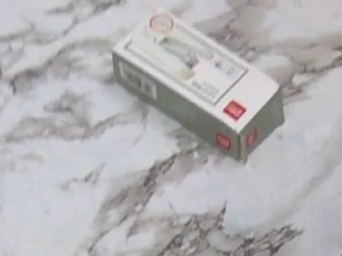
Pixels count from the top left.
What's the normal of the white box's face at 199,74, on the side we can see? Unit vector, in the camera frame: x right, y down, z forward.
x=-0.05, y=-0.62, z=-0.78
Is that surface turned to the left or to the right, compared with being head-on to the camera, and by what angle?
0°
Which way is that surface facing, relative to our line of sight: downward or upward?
up
